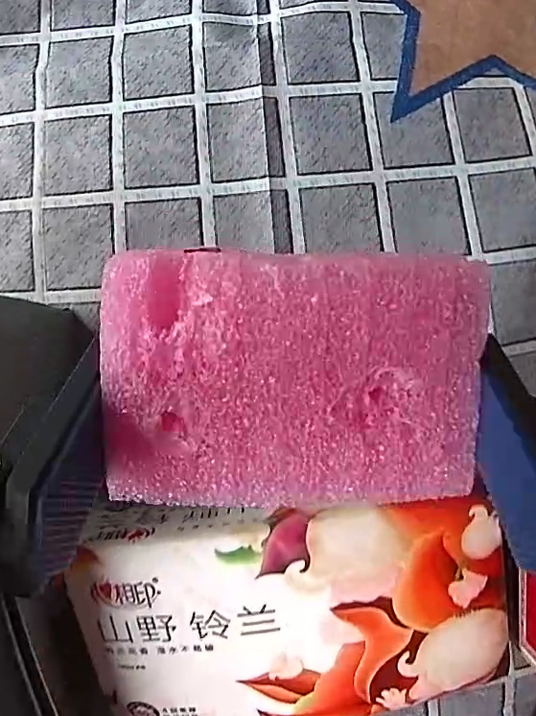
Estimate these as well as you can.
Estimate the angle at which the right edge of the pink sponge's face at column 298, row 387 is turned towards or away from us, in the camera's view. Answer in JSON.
{"direction": "away", "degrees": 6}

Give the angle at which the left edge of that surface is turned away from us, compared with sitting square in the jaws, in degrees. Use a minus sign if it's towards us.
-4

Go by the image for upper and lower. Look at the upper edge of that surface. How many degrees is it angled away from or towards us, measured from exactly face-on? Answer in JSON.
{"direction": "towards", "degrees": 12}

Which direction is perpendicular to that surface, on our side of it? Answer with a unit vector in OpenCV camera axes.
(0.04, 0.16, -0.99)

